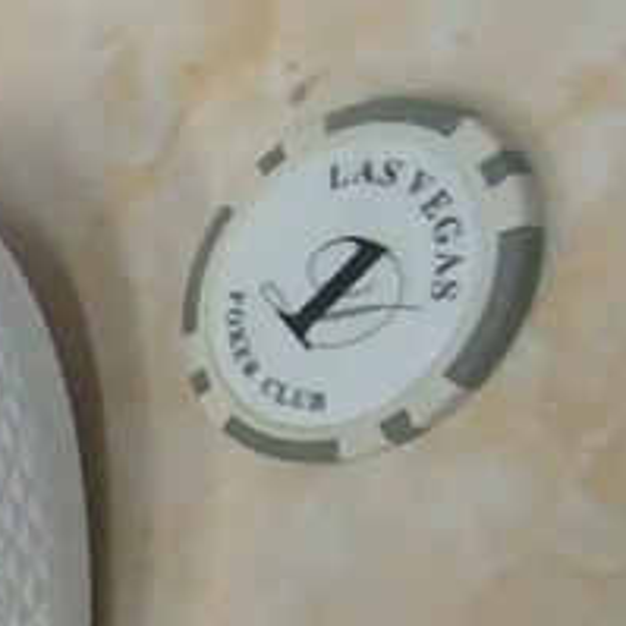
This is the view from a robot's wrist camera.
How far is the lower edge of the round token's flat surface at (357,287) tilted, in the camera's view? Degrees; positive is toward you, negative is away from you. 9
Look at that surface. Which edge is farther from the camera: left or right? Left
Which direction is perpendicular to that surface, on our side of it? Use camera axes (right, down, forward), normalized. x=-0.59, y=-0.11, z=-0.80
